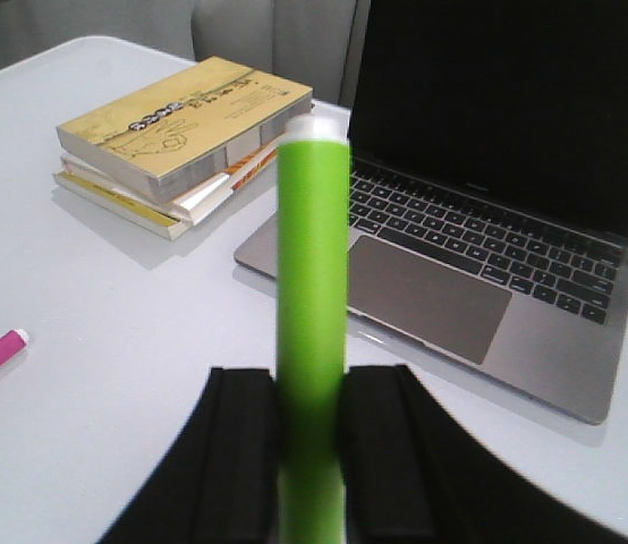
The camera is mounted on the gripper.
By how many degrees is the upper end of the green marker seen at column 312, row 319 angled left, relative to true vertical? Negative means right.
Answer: 1
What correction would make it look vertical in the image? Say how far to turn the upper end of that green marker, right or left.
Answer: Turn it left by 1 deg
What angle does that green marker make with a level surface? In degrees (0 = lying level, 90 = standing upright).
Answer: 52 deg
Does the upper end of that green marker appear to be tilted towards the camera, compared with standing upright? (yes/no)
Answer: No
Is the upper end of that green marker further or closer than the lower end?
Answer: Closer
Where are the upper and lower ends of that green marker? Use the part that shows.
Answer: column 314, row 115 and column 309, row 543
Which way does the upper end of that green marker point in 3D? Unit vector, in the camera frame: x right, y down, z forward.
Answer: [0.01, -0.99, -0.13]
